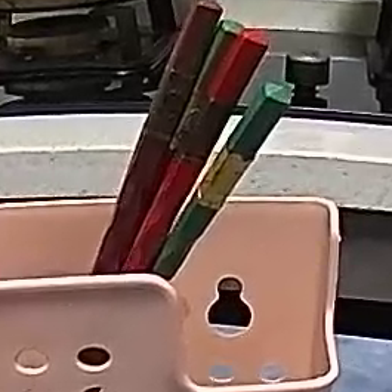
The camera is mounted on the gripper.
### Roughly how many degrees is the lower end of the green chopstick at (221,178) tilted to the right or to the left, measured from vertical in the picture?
33 degrees to the left.

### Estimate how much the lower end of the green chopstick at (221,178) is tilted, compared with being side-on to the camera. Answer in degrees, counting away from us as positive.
35

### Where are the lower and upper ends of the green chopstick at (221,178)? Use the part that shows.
(159,275) and (285,84)

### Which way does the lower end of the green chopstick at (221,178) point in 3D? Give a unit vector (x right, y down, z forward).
x=-0.42, y=0.69, z=0.58

